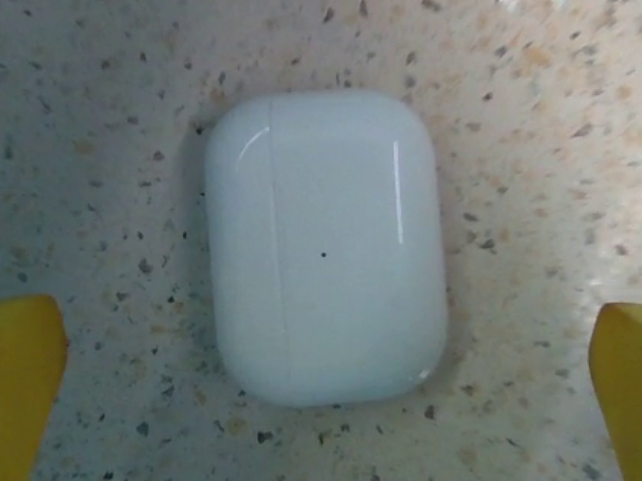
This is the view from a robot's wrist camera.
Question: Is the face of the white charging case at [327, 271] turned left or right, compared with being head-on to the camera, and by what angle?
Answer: 1° right.

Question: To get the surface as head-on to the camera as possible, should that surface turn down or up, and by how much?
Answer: Turn it 10° up.

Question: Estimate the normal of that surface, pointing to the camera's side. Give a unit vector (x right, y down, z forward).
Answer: [0.01, 0.12, -0.99]

